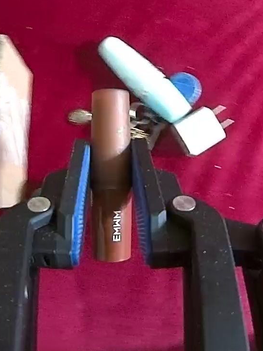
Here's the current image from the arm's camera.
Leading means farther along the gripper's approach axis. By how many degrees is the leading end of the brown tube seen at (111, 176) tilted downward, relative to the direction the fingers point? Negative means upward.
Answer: -68
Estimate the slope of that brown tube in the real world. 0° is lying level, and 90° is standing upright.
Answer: 15 degrees
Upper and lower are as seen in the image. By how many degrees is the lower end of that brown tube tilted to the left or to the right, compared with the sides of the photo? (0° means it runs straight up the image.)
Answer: 2 degrees to the right
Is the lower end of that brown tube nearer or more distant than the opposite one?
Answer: more distant
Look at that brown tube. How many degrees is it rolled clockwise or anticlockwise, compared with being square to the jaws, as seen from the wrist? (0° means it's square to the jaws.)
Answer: 2 degrees anticlockwise
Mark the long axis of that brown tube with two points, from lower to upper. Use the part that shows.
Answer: (114, 262) and (109, 89)
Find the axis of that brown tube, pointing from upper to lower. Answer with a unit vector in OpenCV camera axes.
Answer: (0.02, 0.97, 0.24)
